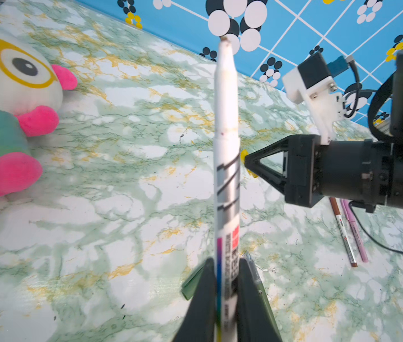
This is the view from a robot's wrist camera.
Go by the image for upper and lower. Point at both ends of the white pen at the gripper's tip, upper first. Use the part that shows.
x=227, y=36 and x=228, y=341

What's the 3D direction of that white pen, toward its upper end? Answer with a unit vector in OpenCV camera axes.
[-0.03, -0.98, -0.20]

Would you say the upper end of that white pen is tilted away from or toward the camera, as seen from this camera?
toward the camera

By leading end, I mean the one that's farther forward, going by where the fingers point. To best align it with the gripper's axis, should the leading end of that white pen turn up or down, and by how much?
turn it down by 72°

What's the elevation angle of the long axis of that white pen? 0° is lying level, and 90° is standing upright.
36°

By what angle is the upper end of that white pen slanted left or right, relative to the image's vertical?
0°

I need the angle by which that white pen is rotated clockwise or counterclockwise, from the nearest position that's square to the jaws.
0°

